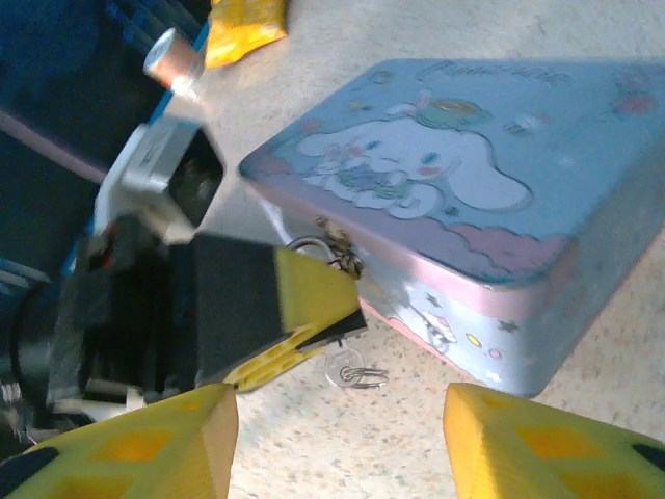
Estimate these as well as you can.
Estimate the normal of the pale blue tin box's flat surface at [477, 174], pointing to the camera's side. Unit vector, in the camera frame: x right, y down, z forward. (-0.36, -0.68, -0.64)
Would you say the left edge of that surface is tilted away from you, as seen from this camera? yes
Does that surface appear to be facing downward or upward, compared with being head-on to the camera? upward
